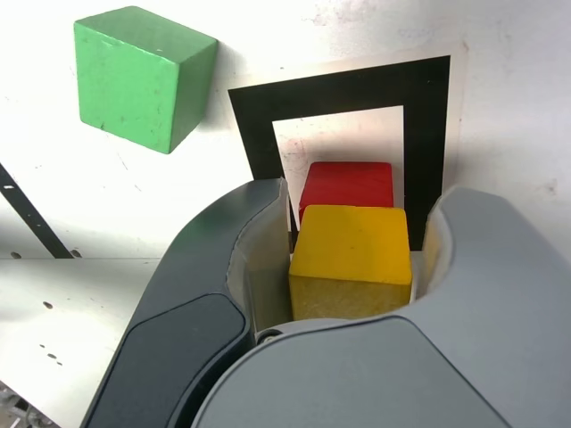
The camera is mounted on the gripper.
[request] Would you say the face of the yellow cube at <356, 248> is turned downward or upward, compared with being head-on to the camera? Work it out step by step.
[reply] Normal (right, down, forward): x=-0.13, y=-0.75, z=-0.65
Result: up
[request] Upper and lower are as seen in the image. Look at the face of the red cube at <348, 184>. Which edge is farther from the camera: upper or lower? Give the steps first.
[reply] Normal (right, down, forward): x=-0.12, y=-0.79, z=-0.61
Result: upper
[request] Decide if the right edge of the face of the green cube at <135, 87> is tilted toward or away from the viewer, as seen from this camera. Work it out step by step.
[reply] Normal (right, down, forward): x=-0.17, y=0.59, z=-0.79
Result: toward
